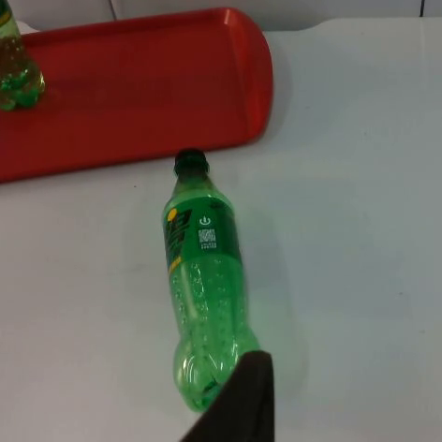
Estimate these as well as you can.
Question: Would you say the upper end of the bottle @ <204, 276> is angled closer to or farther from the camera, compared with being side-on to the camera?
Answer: Farther.

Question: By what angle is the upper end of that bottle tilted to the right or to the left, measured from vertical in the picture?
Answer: Left by 6 deg.

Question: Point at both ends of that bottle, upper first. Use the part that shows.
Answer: <191, 149> and <217, 408>

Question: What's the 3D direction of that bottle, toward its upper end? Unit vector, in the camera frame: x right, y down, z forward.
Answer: x=-0.10, y=-0.78, z=0.62

